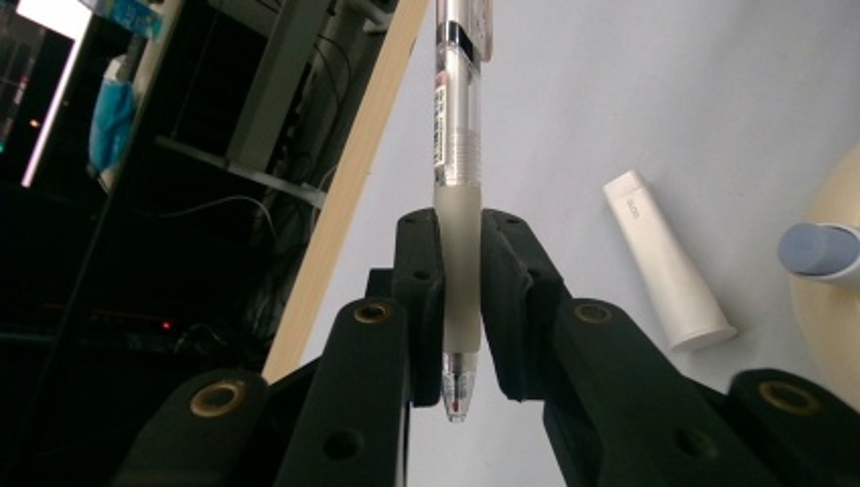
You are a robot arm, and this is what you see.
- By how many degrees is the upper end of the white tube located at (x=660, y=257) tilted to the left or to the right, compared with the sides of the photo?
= left by 28 degrees
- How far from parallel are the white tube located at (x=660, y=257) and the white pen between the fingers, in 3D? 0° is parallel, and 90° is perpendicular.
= 31 degrees
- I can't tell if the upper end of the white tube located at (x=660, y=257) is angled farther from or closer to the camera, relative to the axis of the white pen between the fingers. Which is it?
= farther
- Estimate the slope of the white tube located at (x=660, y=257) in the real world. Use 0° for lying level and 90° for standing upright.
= 1 degree
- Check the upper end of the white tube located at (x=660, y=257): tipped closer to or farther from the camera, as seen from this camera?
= farther
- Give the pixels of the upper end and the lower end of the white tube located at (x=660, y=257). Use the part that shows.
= (x=617, y=177) and (x=706, y=344)
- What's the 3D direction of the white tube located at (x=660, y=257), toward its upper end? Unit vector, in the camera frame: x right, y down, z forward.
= x=-0.19, y=-0.84, z=0.51
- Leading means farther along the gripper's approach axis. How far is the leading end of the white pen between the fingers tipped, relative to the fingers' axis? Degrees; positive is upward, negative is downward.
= 70
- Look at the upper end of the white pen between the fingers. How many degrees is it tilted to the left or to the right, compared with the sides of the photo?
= left by 1 degree
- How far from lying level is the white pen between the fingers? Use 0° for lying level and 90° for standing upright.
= 13 degrees
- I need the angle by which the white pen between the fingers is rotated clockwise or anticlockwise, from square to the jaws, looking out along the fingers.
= anticlockwise by 1 degree
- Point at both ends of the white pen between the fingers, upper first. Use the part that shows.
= (x=456, y=0) and (x=462, y=421)
